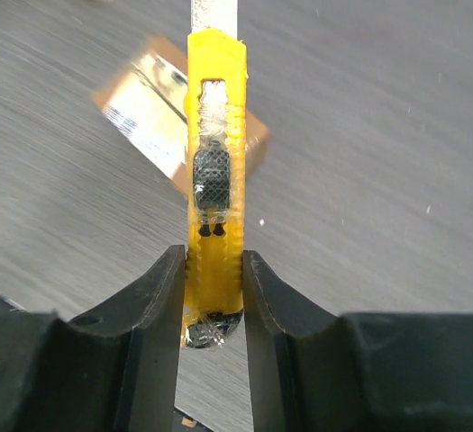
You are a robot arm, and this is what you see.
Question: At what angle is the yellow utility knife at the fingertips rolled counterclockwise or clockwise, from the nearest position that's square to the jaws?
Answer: 0 degrees.

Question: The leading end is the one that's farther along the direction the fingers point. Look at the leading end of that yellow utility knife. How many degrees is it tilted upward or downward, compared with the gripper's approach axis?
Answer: 47 degrees upward.

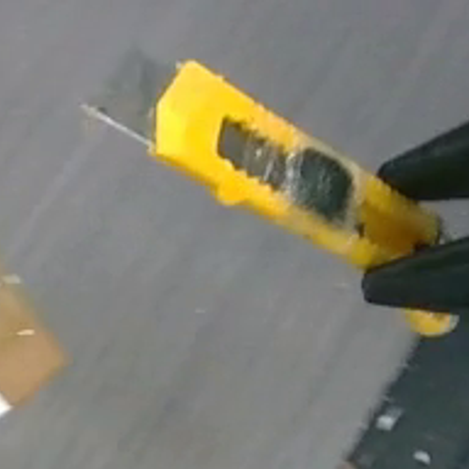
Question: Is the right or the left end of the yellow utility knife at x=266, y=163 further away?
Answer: The right end.

